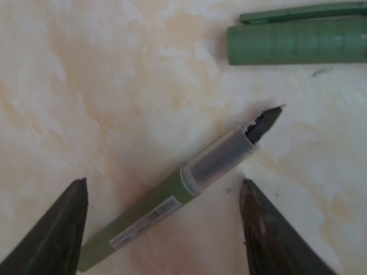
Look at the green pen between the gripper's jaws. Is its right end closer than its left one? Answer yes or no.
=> Yes
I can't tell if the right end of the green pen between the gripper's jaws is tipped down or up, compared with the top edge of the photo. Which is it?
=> Up
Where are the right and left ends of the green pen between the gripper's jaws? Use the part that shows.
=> (284, 108) and (77, 266)
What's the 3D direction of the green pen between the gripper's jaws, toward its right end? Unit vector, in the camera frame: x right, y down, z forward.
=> x=0.71, y=-0.54, z=-0.46
